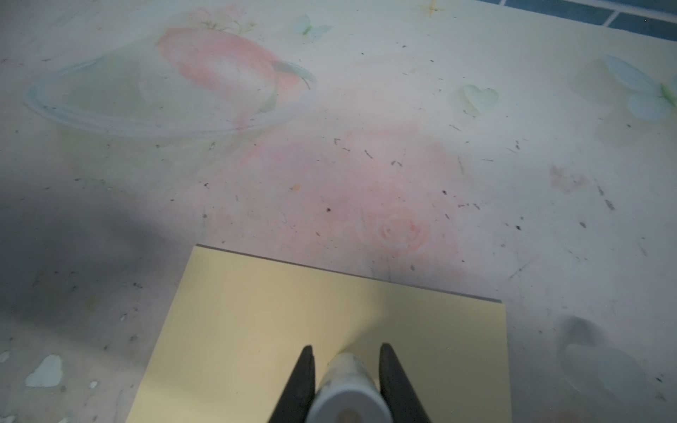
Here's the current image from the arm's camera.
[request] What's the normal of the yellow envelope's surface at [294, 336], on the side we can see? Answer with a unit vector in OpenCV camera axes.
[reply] x=-0.01, y=-0.41, z=-0.91
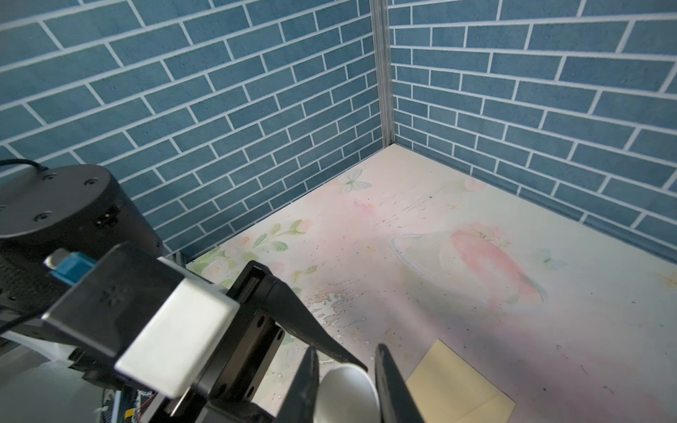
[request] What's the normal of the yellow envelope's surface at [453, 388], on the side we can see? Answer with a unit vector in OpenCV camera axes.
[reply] x=-0.20, y=-0.74, z=-0.64
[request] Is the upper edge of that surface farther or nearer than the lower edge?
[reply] Farther
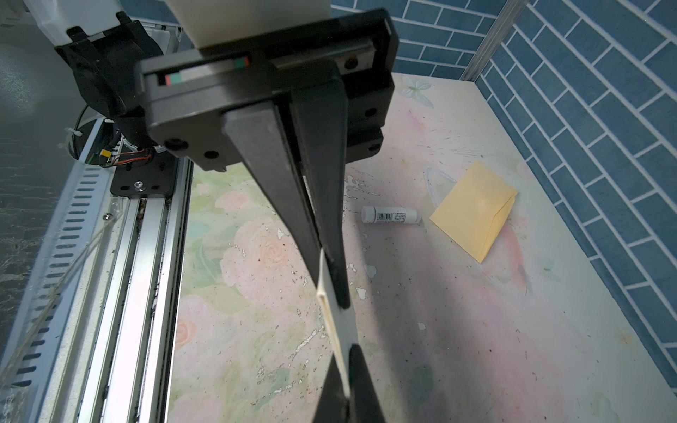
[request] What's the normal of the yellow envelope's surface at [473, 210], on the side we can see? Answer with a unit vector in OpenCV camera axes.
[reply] x=0.20, y=-0.51, z=-0.83
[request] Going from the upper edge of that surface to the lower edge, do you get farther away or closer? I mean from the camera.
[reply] Closer
